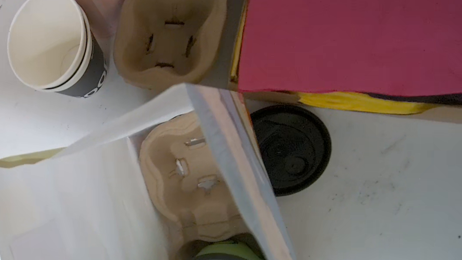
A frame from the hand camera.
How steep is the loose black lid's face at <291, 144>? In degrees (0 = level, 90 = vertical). 5 deg.
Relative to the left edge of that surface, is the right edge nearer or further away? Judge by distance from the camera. Further away.
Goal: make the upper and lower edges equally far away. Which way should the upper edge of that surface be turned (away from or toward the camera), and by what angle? 0 deg.
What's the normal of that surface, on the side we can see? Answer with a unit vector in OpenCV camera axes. (0.11, -0.04, -0.99)
